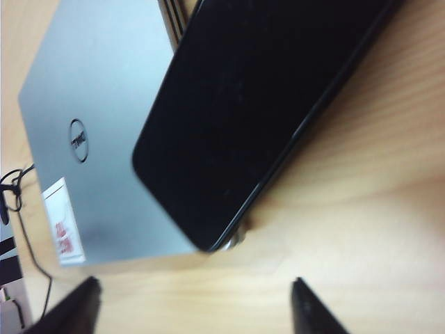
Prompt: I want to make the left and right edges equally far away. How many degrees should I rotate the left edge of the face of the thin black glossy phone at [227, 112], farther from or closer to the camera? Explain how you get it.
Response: Normal (right, down, forward): x=-0.58, y=0.11, z=-0.81
Result: Turn it closer to the camera by 35 degrees

